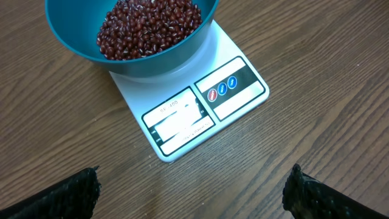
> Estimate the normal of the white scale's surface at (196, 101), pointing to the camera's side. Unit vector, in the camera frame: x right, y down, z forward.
(-0.02, -0.24, -0.97)
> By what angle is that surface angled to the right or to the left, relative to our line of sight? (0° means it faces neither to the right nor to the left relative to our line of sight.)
left by 1°
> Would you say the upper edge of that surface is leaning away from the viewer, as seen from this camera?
yes
